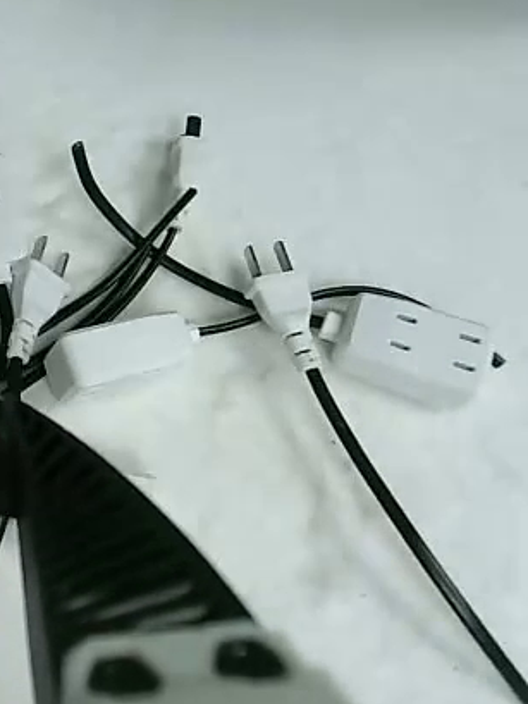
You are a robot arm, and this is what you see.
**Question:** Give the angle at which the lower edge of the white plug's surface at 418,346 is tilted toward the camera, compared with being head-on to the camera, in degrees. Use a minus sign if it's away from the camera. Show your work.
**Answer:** Normal (right, down, forward): (0.21, -0.39, -0.90)
Result: 25

